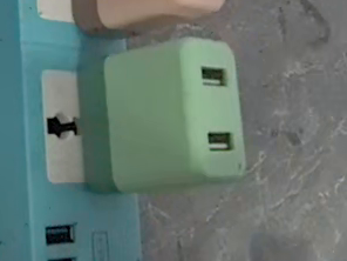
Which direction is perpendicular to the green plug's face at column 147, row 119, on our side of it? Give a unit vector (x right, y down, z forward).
[-0.59, 0.00, -0.81]
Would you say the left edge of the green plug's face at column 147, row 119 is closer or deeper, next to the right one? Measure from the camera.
Deeper.
